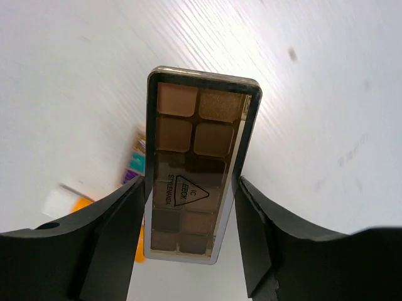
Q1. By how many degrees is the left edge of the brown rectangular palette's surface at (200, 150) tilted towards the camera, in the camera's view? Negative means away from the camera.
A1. -4

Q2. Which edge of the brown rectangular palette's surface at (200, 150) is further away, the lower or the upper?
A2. The lower edge

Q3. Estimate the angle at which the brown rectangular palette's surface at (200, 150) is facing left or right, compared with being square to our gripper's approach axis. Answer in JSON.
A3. {"direction": "left", "degrees": 3}

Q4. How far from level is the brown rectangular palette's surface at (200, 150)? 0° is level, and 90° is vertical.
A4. 16°

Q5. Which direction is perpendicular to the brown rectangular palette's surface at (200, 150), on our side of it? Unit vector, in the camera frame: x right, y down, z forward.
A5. (-0.05, 0.49, -0.87)

